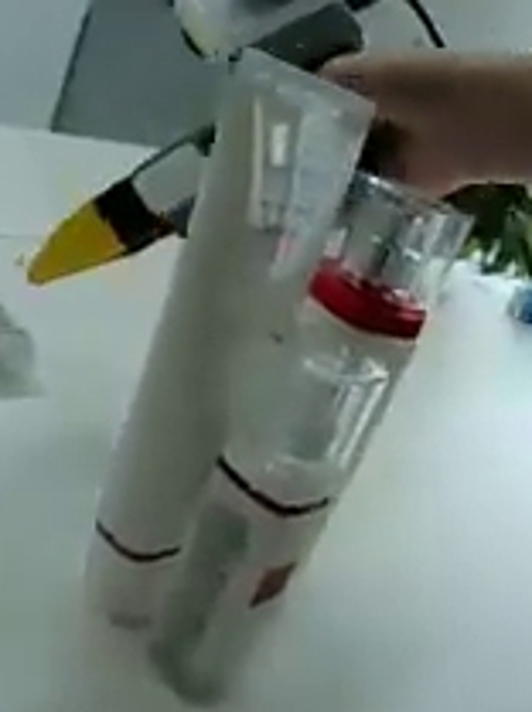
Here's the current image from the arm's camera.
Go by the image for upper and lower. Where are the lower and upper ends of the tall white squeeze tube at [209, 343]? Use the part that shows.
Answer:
[98, 615] and [323, 76]
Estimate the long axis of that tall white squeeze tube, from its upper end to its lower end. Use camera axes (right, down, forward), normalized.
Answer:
x=-0.40, y=0.87, z=0.28
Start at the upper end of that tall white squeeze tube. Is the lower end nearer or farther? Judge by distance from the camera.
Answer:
Farther
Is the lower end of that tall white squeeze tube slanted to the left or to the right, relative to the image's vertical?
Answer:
Left
